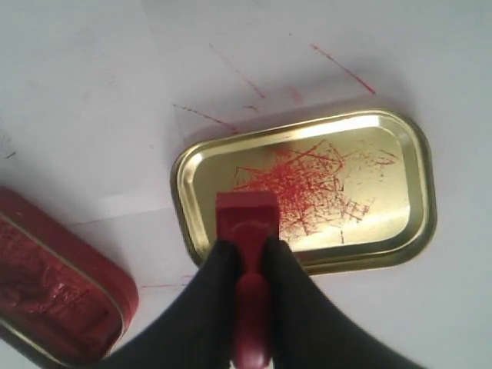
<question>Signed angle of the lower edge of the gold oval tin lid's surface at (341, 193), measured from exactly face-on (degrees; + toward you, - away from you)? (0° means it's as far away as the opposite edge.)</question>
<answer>-20</answer>
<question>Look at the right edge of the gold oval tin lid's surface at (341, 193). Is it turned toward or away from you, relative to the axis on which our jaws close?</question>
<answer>Toward me.</answer>
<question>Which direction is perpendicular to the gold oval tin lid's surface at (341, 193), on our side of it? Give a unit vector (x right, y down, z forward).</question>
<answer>(-0.17, 0.32, -0.93)</answer>
